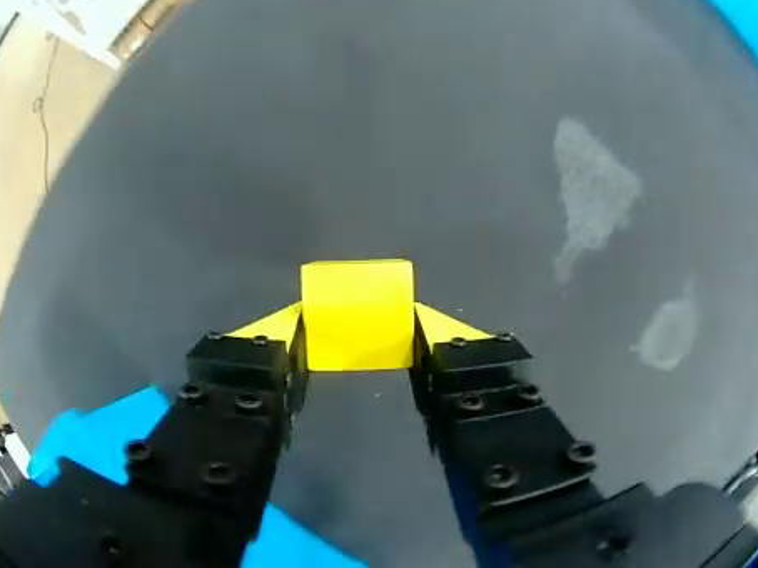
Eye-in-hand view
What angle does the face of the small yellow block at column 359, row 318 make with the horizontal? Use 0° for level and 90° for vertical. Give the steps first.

Normal (right, down, forward): [0.04, 0.12, -0.99]
Up: [-0.08, 0.16, -0.98]
Result: 7 deg

